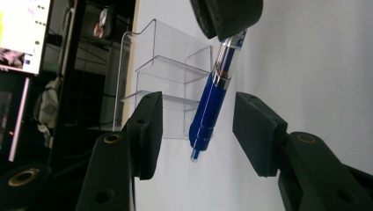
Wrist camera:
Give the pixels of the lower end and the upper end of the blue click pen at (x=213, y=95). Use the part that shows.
(x=192, y=160) and (x=234, y=27)
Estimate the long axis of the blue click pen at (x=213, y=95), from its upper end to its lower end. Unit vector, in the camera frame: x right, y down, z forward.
(-0.26, 0.92, 0.29)
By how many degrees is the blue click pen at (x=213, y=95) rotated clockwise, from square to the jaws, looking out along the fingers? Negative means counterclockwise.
15
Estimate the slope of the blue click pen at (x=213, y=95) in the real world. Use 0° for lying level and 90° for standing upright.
6 deg
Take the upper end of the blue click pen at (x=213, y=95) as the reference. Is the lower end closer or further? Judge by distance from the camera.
Further
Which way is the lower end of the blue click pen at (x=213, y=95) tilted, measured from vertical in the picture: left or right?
Left
